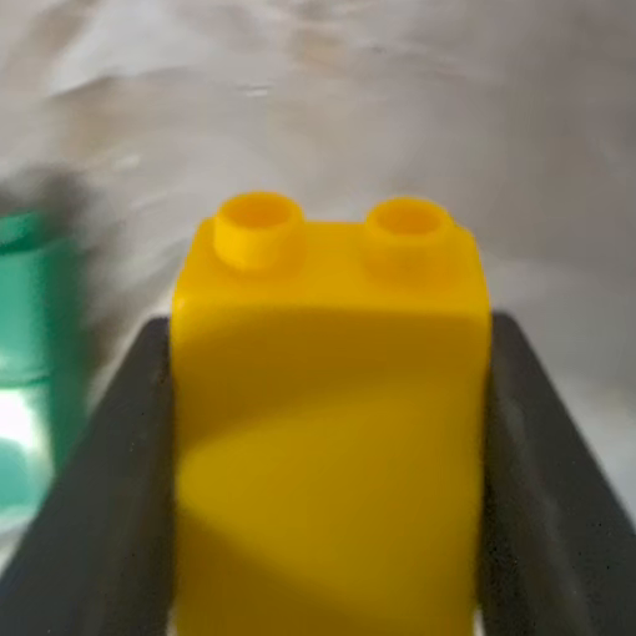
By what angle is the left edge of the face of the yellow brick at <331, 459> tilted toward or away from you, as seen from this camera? 0 deg
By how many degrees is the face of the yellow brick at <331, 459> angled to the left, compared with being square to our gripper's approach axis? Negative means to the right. 0
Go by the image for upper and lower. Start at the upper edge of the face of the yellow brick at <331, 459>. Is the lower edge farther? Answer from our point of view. Yes
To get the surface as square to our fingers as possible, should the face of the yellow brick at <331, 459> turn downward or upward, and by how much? Turn it 25 deg down
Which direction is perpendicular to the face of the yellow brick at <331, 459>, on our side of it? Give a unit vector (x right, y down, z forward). (-0.01, 0.46, -0.89)
